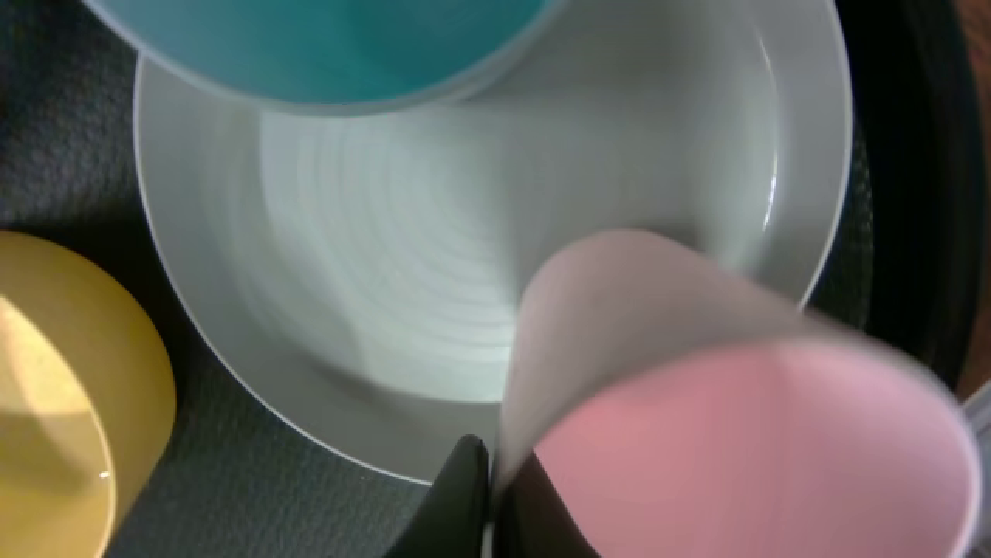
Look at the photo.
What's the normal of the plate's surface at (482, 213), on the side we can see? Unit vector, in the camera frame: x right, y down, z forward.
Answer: [-0.04, 0.26, -0.96]
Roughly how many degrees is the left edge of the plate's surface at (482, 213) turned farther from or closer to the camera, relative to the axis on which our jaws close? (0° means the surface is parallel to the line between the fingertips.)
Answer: 2 deg farther from the camera
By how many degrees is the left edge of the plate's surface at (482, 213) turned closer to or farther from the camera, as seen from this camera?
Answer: 4 deg farther from the camera
